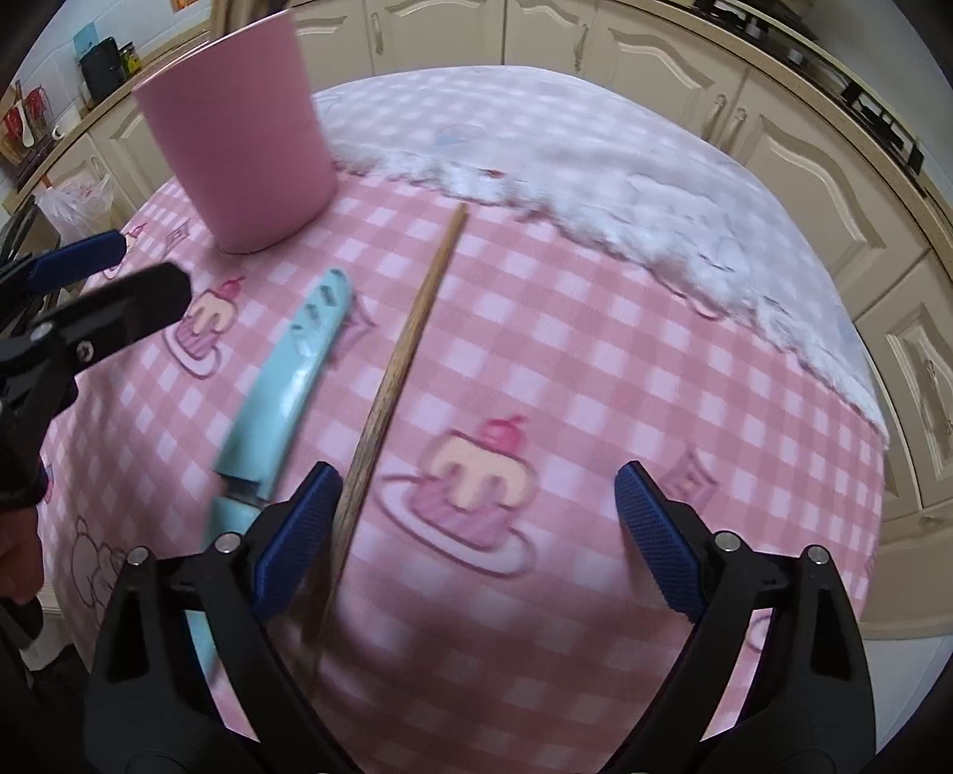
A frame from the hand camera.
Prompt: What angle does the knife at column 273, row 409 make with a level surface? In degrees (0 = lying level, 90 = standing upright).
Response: 1 degree.

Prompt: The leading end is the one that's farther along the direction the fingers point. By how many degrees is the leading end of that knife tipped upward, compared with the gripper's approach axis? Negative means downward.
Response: 50

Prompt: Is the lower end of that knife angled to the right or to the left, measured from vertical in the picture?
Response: Left.

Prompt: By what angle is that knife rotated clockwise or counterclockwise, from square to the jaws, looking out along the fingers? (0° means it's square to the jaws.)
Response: CW by 21 degrees.

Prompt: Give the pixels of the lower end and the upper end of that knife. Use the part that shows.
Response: column 223, row 553 and column 343, row 271

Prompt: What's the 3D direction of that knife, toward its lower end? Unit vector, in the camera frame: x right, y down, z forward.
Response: [-0.28, 0.89, -0.35]

